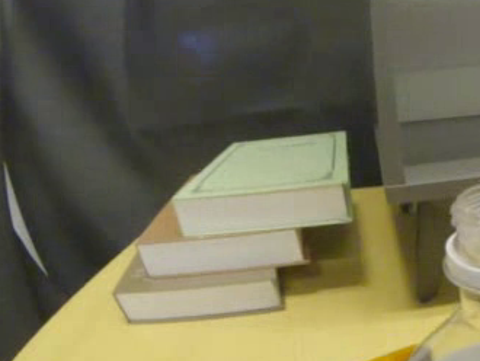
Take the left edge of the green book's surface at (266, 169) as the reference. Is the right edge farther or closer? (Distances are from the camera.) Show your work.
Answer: Normal (right, down, forward): (-0.16, -0.95, -0.28)
Result: closer
